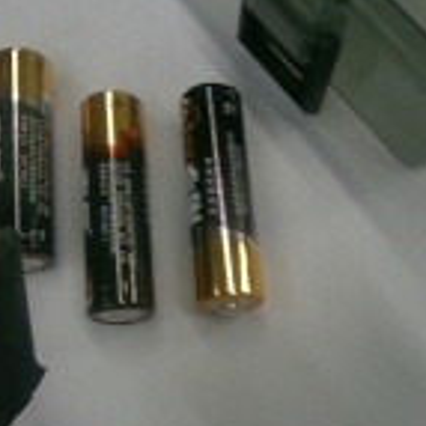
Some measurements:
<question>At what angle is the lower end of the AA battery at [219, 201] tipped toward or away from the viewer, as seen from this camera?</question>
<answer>toward the viewer by 22°</answer>
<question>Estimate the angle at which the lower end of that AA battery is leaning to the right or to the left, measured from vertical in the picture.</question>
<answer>to the right by 4°</answer>
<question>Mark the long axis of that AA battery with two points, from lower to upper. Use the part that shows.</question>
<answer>[227, 314] and [211, 84]</answer>
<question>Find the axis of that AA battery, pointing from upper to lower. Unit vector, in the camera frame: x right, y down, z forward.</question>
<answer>x=0.06, y=0.94, z=-0.34</answer>
